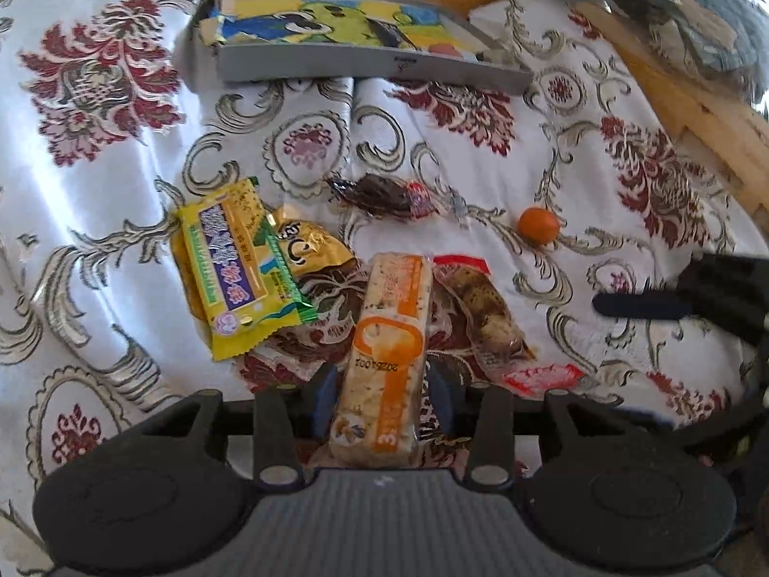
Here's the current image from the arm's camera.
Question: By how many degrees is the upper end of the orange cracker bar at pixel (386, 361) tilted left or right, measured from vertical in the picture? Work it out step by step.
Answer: Ends: upper (405, 253); lower (366, 468)
Result: Right by 10°.

